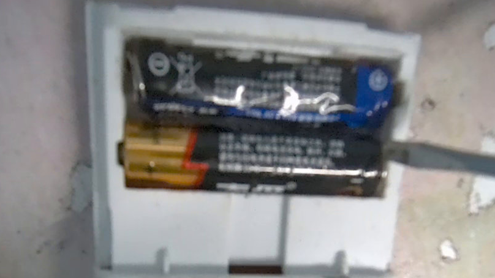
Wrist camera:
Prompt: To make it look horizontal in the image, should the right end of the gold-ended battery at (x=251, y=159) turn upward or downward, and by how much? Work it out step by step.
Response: Ends: right (x=387, y=165); left (x=117, y=155)
Result: turn it up by 2°

